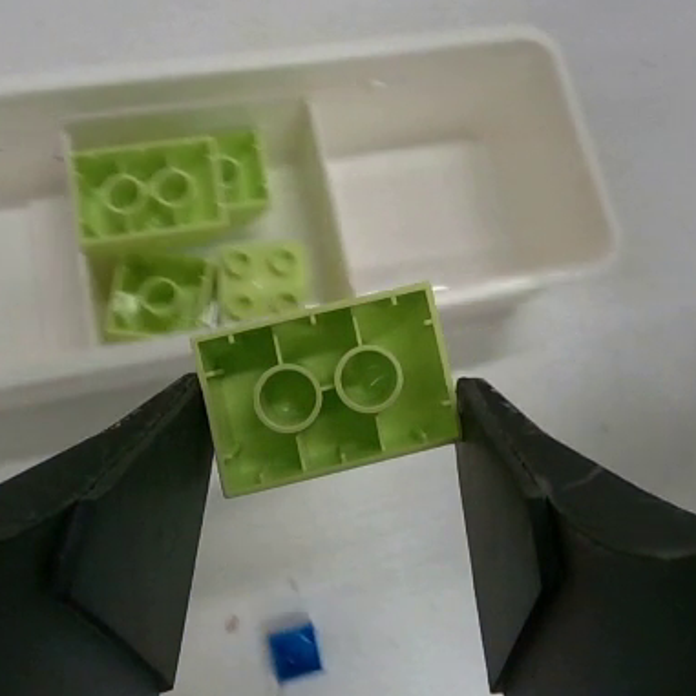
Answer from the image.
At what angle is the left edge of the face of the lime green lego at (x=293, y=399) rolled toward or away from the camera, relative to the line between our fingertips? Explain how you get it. Normal (right, down, forward): (0.07, -0.08, -0.99)
Line between the fingertips: (1.00, -0.01, -0.04)
Result: toward by 7°
